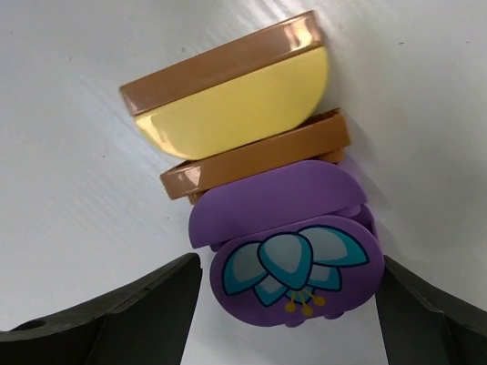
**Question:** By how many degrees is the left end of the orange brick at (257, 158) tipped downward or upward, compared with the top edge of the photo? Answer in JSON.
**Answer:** {"direction": "down", "degrees": 19}

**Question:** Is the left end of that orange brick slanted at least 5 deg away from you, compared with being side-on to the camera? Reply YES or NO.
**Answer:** YES

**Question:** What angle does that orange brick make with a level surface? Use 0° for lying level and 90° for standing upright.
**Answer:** 2 deg

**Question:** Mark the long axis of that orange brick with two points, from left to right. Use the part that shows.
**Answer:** (165, 189) and (346, 128)

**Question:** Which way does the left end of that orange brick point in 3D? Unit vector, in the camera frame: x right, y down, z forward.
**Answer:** x=-0.91, y=0.30, z=0.29

